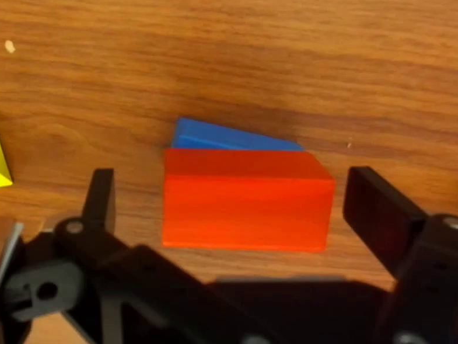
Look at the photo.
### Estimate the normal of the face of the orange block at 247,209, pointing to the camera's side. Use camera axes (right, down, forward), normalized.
(0.10, 0.29, -0.95)

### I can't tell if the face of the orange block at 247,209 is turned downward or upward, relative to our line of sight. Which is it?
down

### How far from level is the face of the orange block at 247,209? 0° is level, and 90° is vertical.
3 deg

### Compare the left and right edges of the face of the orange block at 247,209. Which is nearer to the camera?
left

